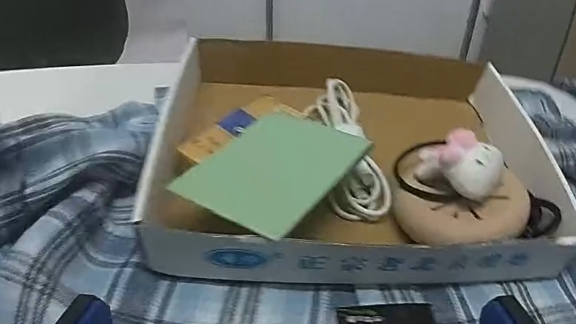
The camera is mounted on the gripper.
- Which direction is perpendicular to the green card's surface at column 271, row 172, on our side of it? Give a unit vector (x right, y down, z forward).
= x=-0.01, y=-0.81, z=-0.58
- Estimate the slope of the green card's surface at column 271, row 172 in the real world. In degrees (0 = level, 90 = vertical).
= 6 degrees
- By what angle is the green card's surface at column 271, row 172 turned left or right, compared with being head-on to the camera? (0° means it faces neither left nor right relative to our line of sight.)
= 3 degrees left
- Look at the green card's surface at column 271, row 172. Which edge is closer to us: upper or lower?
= the lower edge
